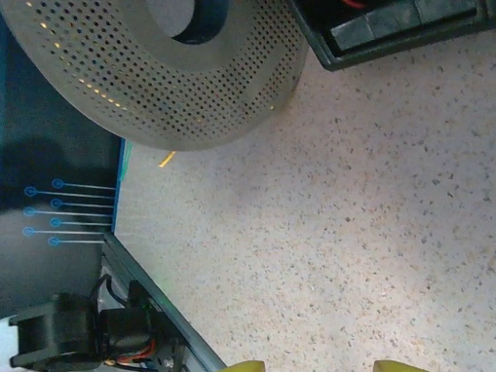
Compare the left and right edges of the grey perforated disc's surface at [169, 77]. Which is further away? The right edge.
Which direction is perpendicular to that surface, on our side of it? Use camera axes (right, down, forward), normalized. (0.47, 0.32, -0.82)
